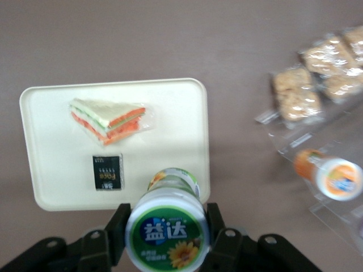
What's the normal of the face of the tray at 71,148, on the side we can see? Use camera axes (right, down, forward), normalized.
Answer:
(-0.04, 0.14, -0.99)
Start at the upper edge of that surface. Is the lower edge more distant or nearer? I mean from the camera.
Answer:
more distant
